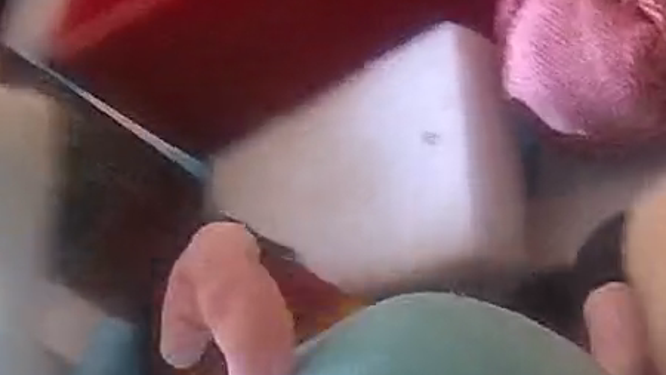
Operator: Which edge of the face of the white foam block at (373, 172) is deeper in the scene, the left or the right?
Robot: left
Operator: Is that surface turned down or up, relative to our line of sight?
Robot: up
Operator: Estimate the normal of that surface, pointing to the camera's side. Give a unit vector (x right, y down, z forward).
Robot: x=-0.70, y=-0.23, z=-0.68
